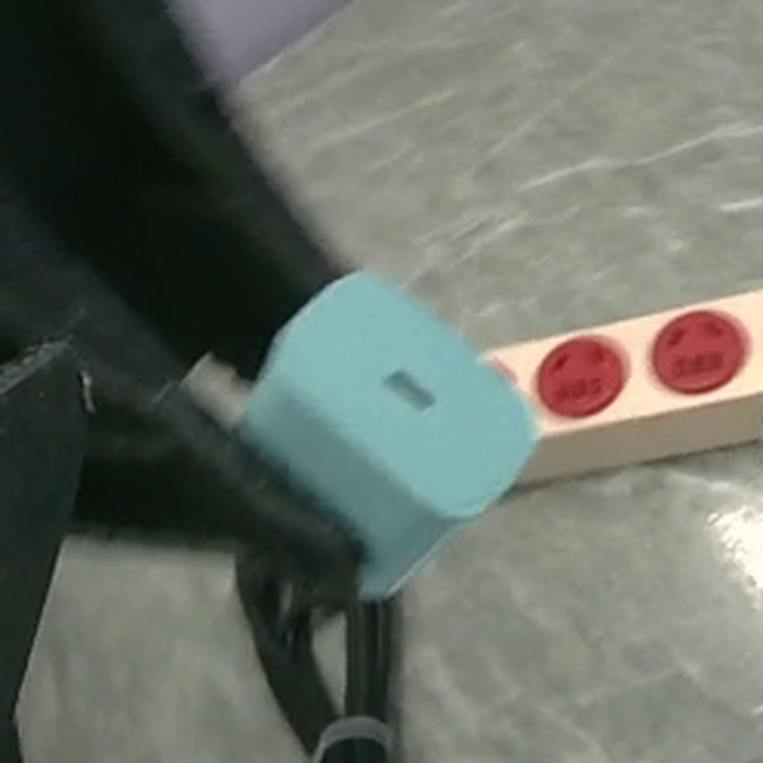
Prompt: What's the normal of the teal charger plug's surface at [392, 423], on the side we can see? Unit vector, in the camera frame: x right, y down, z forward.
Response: (0.30, -0.38, -0.88)

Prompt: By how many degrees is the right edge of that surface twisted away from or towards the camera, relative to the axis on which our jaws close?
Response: 21° away from the camera.

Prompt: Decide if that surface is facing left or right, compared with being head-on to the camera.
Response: Right.

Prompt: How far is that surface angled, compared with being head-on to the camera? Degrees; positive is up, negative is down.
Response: 22

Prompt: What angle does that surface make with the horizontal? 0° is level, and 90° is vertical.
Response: 46°.

